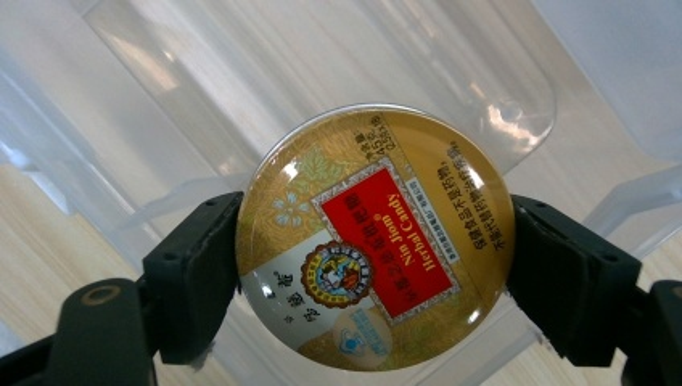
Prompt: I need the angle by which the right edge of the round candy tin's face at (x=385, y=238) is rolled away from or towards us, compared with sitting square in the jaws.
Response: away by 2 deg

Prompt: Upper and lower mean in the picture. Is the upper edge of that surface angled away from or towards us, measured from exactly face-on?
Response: towards

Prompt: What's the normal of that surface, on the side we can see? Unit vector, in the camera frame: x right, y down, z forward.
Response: [0.05, 0.19, -0.98]

